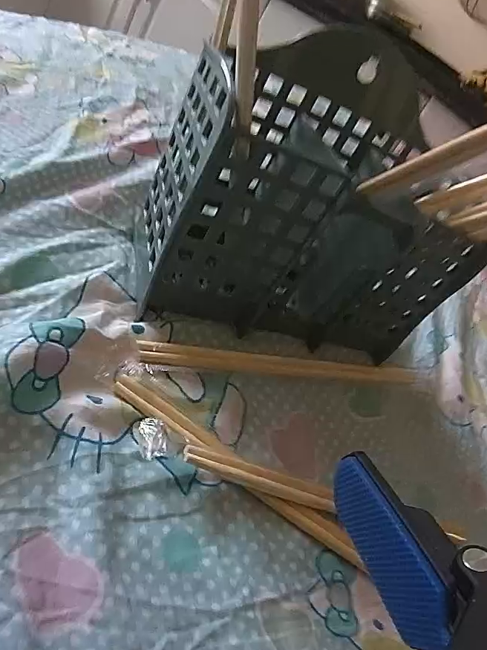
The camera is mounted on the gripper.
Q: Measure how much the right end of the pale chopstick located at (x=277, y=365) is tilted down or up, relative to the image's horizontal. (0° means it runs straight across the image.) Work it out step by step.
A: Ends: right (x=415, y=377); left (x=137, y=352)
Result: Down by 5 degrees.
